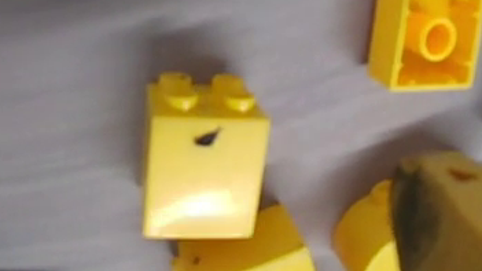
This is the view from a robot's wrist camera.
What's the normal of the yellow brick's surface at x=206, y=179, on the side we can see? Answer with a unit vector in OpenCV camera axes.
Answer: x=0.20, y=0.38, z=-0.90
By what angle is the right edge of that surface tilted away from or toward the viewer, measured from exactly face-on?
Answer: 9 degrees away
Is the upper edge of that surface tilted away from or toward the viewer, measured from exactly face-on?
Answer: toward
